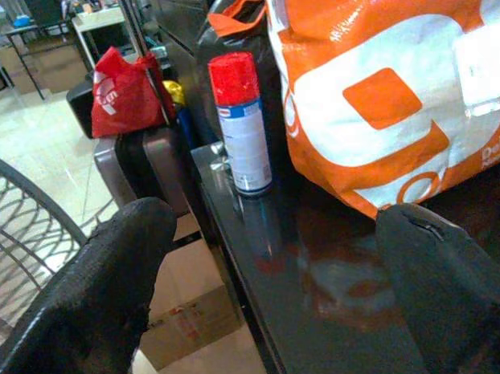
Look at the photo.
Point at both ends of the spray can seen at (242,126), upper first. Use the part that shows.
(227,54) and (257,192)
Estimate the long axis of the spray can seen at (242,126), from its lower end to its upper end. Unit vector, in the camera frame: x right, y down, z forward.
[-0.18, -0.81, -0.56]
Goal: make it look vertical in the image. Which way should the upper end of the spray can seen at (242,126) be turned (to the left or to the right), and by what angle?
Turn it 12° right.
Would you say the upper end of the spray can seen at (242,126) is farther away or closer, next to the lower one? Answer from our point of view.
Closer.
